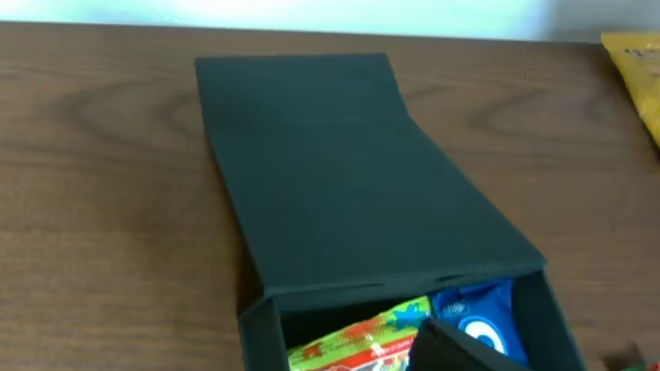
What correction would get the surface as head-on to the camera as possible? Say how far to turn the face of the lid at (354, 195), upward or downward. Turn it down by 50 degrees.
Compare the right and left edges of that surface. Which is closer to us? Left.
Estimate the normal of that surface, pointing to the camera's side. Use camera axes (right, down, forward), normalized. x=0.24, y=-0.75, z=-0.61
